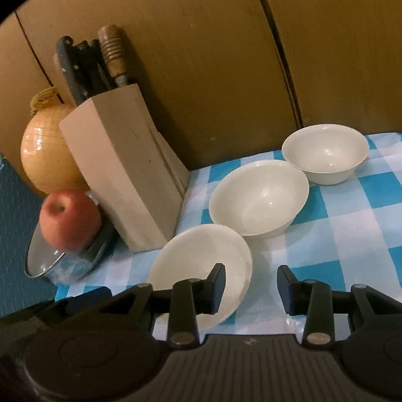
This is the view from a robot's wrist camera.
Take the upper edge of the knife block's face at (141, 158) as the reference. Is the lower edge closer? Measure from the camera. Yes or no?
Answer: Yes
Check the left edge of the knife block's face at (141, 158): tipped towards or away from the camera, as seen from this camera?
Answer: Towards
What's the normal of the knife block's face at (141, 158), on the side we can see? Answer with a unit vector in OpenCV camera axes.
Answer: x=0.89, y=-0.21, z=-0.40
